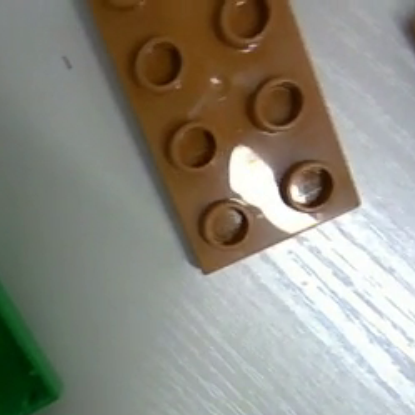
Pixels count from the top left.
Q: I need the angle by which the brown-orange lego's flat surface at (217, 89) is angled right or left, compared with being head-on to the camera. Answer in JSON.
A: {"direction": "right", "degrees": 3}
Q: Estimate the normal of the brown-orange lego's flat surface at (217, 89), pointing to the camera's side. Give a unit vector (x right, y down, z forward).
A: (0.05, 0.07, -1.00)
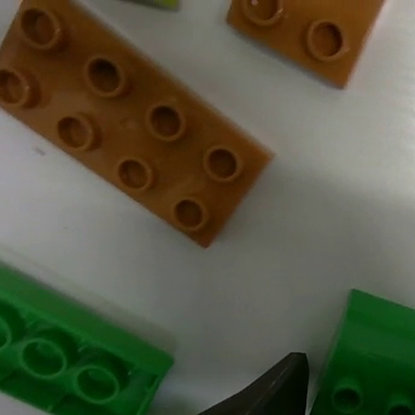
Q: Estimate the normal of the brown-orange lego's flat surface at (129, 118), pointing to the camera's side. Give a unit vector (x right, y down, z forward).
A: (-0.32, 0.17, -0.93)
